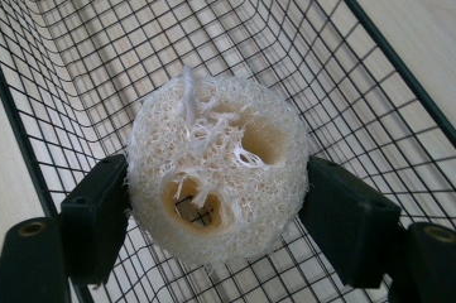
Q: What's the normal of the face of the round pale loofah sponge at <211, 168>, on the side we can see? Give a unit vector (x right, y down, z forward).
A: x=0.19, y=-0.02, z=-0.98
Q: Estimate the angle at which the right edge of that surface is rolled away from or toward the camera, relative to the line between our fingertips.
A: 2° away from the camera.
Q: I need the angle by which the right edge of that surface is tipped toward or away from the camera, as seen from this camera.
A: 8° away from the camera.
